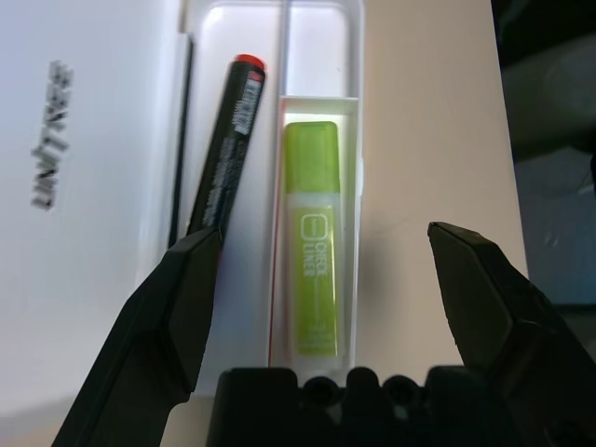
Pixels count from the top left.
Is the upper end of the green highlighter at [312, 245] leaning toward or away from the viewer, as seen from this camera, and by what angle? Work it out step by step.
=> Ends: upper [309, 122]; lower [315, 372]
Axis, lower to upper (right, down, forward): [-0.02, -0.99, 0.15]
Result: 6° away from the viewer
